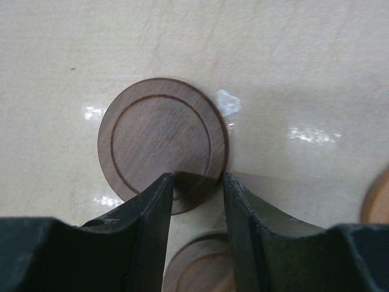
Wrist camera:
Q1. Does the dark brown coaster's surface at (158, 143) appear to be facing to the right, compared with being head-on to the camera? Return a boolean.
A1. False

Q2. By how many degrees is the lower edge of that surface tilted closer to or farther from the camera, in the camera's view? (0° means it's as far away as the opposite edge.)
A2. 5° farther from the camera

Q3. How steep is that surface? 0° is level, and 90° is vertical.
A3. 1°

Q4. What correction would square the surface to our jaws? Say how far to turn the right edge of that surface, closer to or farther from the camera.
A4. Turn it 14° farther from the camera

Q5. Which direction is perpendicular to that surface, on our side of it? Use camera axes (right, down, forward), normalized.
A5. x=-0.26, y=0.08, z=-0.96

